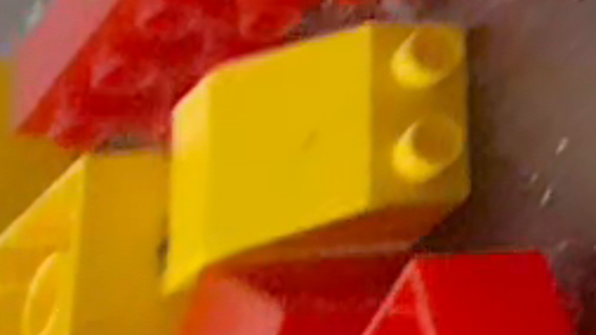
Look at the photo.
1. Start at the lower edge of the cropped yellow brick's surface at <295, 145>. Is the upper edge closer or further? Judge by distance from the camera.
Further.
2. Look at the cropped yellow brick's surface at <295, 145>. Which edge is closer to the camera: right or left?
Right.
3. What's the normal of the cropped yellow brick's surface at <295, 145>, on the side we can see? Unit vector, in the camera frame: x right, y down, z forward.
[-0.38, -0.31, -0.87]
